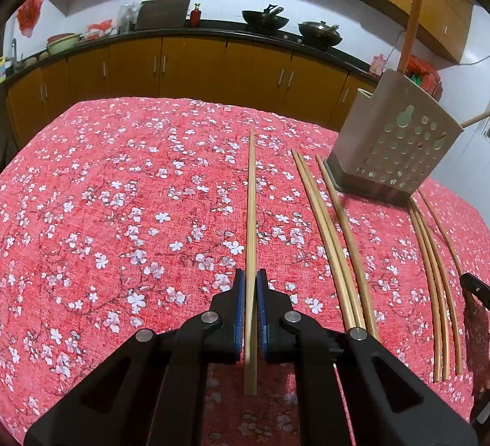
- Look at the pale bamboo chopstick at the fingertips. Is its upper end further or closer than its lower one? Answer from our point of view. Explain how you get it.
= Ends: upper (x=252, y=128); lower (x=250, y=395)
Axis, lower to upper (right, down, forward): (0.03, -0.75, 0.66)
Result: further
